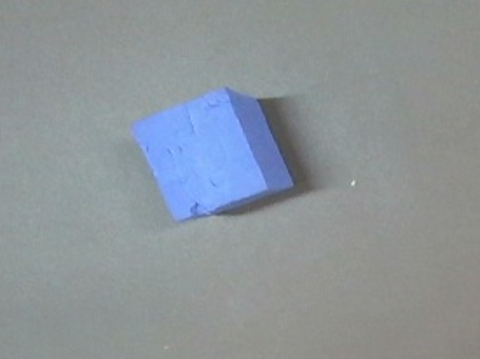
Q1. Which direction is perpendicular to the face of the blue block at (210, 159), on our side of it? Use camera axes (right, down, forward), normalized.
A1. [-0.32, 0.02, -0.95]

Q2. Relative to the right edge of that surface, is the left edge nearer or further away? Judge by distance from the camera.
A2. further away

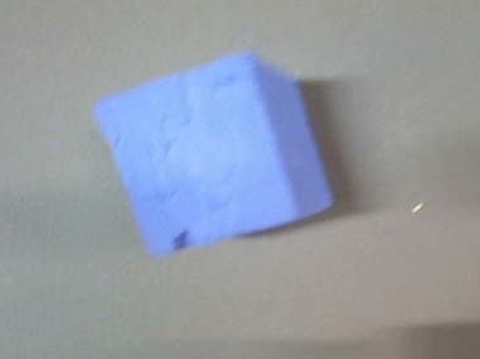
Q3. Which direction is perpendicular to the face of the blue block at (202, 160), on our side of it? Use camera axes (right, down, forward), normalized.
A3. [-0.37, 0.04, -0.93]

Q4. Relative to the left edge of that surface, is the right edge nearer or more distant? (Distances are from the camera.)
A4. nearer

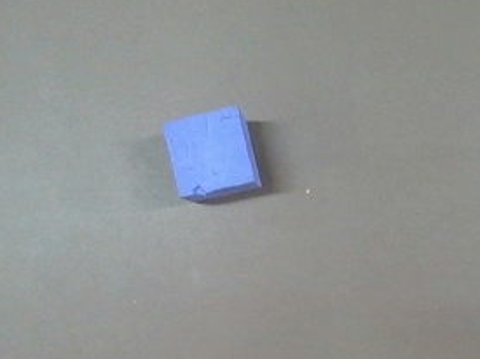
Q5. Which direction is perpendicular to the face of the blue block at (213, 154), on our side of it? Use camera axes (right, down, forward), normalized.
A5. [-0.11, -0.11, -0.99]

